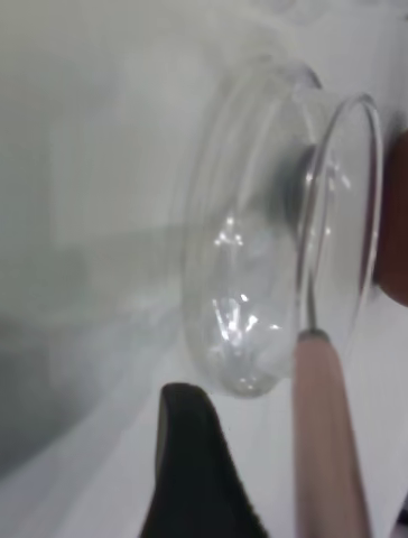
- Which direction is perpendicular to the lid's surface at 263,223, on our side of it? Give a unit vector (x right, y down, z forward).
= x=0.90, y=0.16, z=-0.41
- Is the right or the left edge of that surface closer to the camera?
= left
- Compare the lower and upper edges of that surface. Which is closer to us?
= upper
